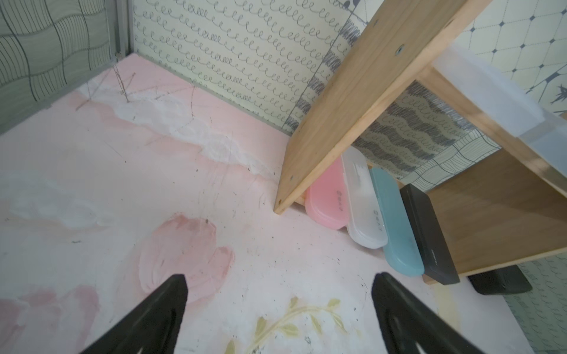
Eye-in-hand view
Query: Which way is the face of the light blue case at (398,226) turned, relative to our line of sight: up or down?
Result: up
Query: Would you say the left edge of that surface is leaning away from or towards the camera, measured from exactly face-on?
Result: towards
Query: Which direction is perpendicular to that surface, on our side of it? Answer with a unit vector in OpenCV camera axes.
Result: [0.44, -0.57, -0.69]
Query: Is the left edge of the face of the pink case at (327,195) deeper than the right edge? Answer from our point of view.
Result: no
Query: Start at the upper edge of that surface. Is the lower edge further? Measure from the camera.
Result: no
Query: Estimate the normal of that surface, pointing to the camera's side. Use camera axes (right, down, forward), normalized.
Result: [0.43, -0.57, -0.70]
